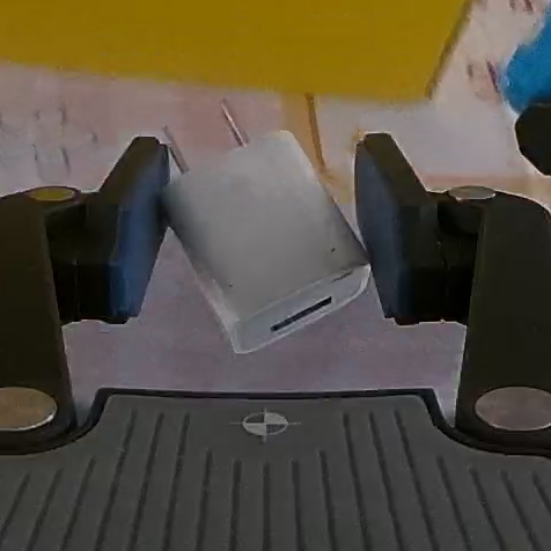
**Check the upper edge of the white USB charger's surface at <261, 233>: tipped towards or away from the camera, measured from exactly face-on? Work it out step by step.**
Normal (right, down, forward): [-0.07, -0.36, -0.93]
Result: Away from the camera.

